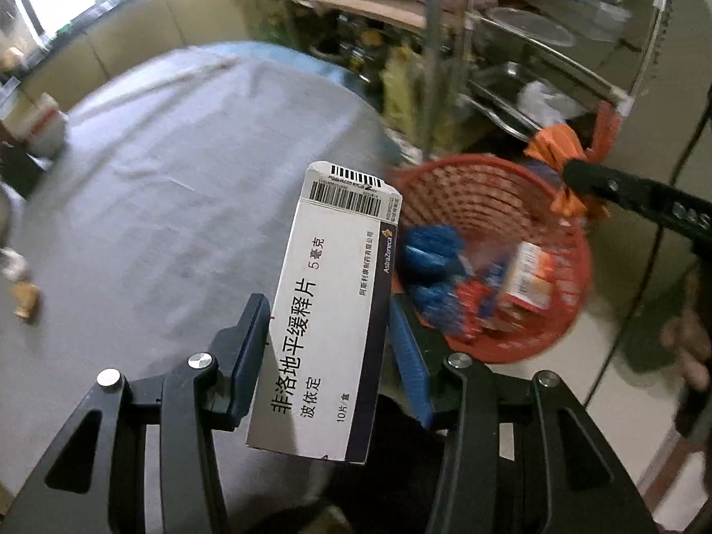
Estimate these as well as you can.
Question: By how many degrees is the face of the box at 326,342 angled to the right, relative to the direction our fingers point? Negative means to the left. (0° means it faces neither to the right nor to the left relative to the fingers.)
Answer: 12

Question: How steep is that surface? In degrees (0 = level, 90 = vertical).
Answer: 20 deg

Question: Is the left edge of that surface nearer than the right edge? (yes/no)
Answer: Yes

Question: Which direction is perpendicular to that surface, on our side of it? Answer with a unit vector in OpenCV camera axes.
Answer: x=0.26, y=-0.30, z=-0.92

